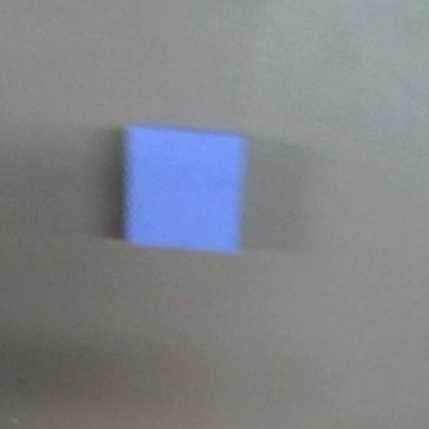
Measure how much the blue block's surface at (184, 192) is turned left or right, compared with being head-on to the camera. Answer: 3 degrees left.
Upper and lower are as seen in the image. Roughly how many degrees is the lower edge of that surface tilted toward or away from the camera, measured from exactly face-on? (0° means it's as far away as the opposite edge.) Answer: 7 degrees away.
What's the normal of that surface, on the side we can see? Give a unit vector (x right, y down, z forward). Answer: [-0.02, 0.14, -0.99]
